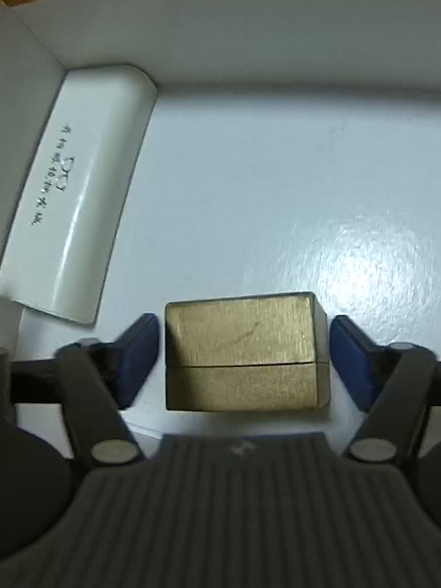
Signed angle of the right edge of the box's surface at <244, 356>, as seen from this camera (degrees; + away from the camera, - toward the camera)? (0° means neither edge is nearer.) -14
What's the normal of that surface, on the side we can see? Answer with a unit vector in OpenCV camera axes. x=-0.29, y=-0.14, z=-0.95
